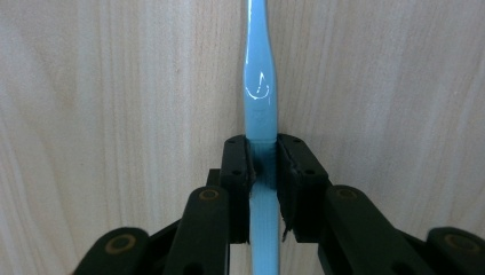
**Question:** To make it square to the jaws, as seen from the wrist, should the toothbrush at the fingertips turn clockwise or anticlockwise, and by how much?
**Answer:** Turn it clockwise by 4°.

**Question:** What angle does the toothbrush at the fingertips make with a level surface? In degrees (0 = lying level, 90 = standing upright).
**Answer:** 3°.

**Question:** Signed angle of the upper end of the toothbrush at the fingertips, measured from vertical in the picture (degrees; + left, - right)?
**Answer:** 3

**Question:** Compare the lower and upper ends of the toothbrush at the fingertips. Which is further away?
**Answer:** The lower end.

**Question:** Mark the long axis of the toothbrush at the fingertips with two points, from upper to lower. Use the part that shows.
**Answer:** 254,0 and 270,274

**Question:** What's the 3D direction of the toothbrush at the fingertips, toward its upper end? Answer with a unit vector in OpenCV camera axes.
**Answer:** (-0.08, -0.96, -0.25)

